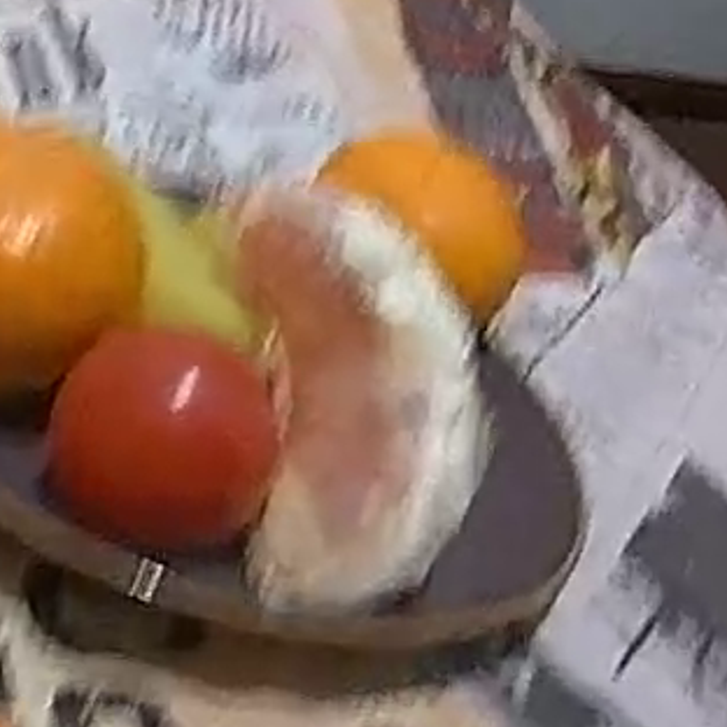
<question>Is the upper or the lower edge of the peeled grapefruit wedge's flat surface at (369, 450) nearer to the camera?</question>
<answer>The lower edge</answer>
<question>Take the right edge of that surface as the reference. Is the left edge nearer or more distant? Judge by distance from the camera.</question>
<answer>More distant</answer>
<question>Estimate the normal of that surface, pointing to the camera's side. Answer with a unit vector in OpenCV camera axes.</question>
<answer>x=-0.18, y=-0.41, z=-0.89</answer>
